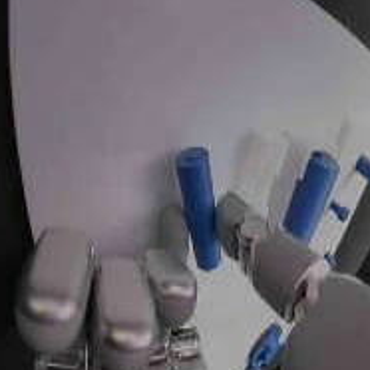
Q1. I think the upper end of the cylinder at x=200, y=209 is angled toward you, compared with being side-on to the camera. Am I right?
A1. Yep.

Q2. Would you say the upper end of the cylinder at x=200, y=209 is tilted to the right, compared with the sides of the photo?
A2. Nope.

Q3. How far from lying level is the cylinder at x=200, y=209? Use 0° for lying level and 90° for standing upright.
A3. 4°.

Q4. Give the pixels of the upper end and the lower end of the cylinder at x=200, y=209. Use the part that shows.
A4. x=190, y=148 and x=210, y=270

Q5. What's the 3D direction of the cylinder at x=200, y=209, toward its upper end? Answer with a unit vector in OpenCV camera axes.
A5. x=-0.19, y=-0.81, z=-0.55

